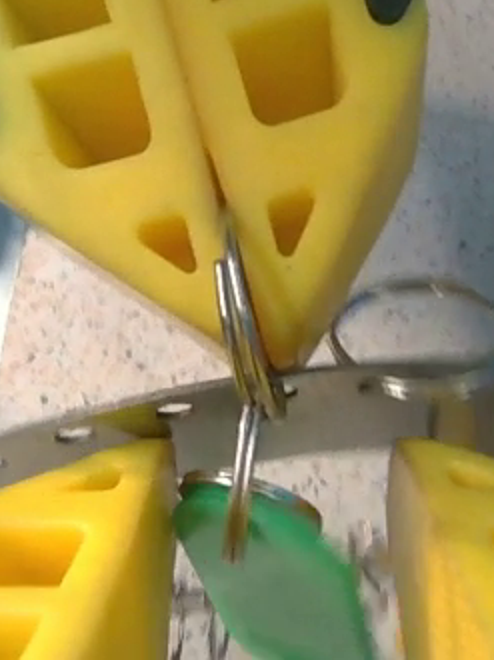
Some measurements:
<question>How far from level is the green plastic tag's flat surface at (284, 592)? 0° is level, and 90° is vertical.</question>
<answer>76°</answer>
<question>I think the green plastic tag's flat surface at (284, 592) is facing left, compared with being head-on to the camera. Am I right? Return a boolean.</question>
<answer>true</answer>
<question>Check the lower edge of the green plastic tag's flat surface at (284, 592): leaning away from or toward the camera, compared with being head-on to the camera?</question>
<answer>away</answer>
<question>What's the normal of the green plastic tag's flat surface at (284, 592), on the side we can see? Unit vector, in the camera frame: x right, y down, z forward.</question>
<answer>(-0.14, 0.68, -0.72)</answer>
